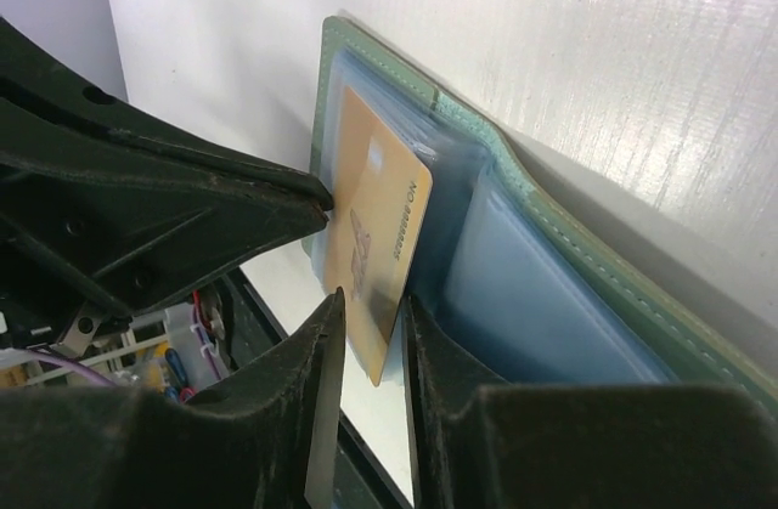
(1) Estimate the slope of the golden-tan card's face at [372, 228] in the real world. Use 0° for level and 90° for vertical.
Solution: 4 deg
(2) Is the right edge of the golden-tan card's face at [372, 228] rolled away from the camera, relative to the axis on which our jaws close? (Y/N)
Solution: N
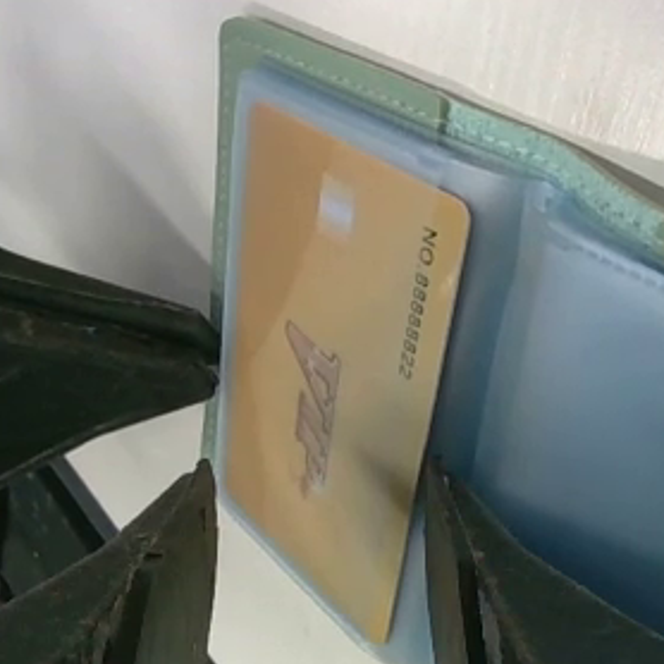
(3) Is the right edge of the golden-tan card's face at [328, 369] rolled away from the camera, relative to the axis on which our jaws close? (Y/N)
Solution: N
